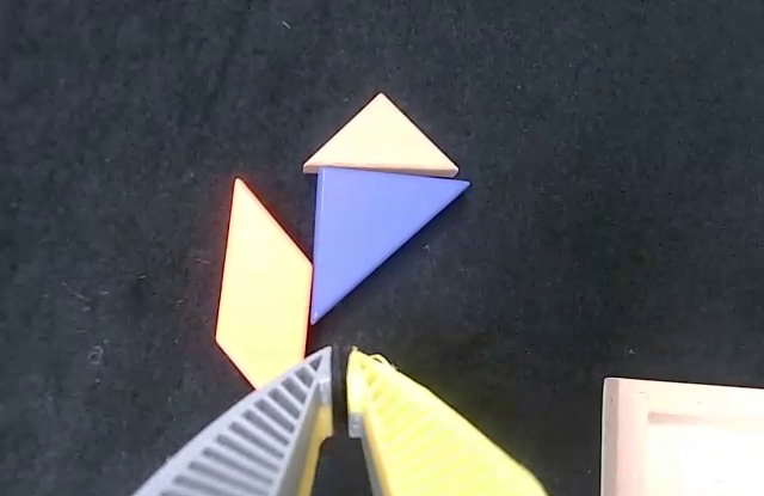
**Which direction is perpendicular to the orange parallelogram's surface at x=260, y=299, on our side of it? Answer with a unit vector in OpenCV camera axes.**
[-0.04, -0.11, -0.99]

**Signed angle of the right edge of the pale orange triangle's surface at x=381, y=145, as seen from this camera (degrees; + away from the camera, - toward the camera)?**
8

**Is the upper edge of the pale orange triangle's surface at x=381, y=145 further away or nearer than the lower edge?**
Further away.

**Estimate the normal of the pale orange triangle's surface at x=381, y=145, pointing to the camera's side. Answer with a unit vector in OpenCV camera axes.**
[0.12, -0.18, -0.98]

